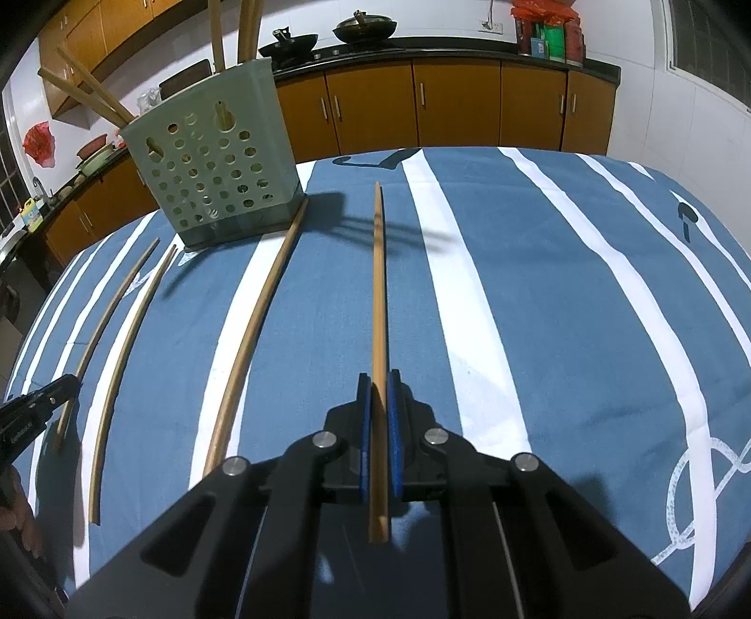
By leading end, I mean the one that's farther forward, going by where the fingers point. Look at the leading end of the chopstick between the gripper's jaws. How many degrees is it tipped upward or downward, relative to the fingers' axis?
up by 34 degrees

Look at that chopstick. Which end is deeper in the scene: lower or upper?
upper

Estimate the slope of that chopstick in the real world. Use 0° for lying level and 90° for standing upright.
1 degree

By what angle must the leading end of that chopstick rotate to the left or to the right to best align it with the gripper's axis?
0 degrees

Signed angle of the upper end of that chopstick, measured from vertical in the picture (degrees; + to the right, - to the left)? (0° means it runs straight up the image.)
0

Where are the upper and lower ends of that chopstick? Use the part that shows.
x=379, y=182 and x=380, y=543

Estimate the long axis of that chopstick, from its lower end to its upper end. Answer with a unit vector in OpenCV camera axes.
x=0.01, y=-0.75, z=0.66

